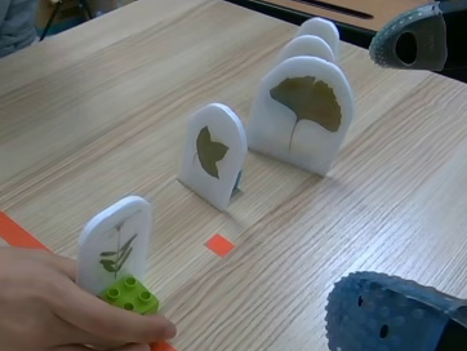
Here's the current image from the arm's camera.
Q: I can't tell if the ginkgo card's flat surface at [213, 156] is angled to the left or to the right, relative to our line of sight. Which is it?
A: to the left
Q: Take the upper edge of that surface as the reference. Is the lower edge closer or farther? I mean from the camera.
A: farther
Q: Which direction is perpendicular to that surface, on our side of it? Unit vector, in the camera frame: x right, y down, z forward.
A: [-0.62, 0.33, -0.71]
